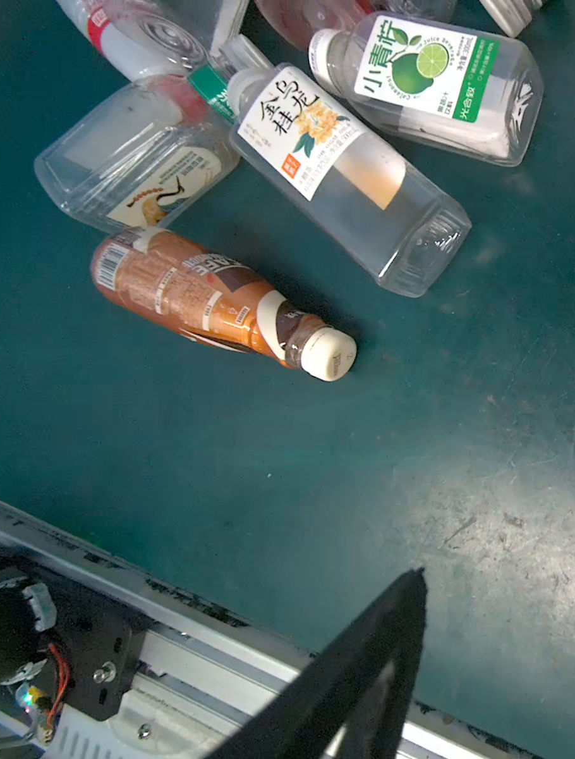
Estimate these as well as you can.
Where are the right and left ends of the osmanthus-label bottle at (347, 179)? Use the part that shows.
(443, 270) and (214, 51)
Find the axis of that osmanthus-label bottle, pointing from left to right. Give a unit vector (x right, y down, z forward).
(0.53, 0.66, -0.53)
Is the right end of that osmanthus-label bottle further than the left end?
nope
